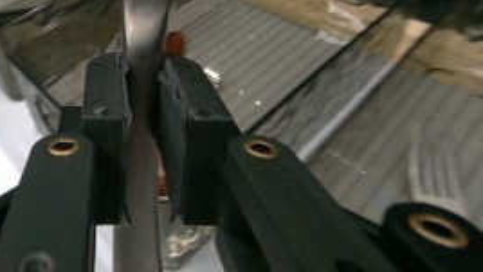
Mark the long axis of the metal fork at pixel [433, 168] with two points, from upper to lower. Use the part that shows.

[426, 124] and [441, 215]

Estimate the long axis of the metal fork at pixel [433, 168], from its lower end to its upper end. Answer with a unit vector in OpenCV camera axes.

(0.21, -0.75, 0.63)

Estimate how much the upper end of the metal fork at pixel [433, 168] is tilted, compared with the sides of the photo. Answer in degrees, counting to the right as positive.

-10

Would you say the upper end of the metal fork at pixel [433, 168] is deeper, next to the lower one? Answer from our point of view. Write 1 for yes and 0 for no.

1

